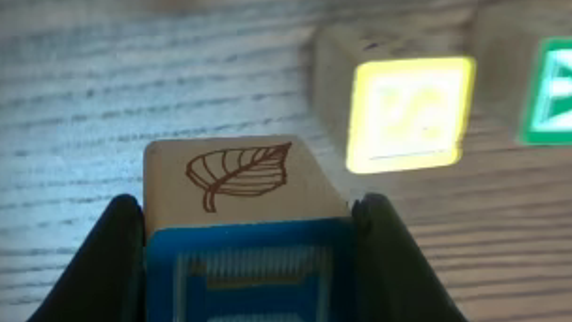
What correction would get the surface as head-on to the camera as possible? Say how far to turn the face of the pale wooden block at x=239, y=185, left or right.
0 degrees

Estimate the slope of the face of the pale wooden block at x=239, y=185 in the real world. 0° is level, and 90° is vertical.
83 degrees

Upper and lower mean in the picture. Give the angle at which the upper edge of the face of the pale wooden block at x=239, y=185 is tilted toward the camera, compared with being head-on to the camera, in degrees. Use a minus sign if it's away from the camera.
-65

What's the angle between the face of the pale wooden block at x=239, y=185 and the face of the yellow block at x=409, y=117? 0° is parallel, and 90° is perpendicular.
85 degrees

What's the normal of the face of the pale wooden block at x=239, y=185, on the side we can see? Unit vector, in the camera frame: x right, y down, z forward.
(0.02, -0.92, -0.38)

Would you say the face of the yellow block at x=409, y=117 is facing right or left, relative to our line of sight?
right

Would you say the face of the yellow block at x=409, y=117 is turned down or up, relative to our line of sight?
down

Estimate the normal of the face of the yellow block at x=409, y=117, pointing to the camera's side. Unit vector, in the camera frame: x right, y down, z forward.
(0.23, 0.46, -0.86)

